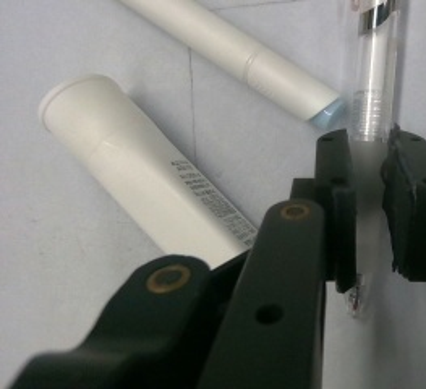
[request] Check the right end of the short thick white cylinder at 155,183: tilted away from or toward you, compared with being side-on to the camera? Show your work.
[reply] Ends: right 233,261; left 57,86
Axis, left to right (right, down, forward): (0.66, 0.69, -0.29)
Result: toward
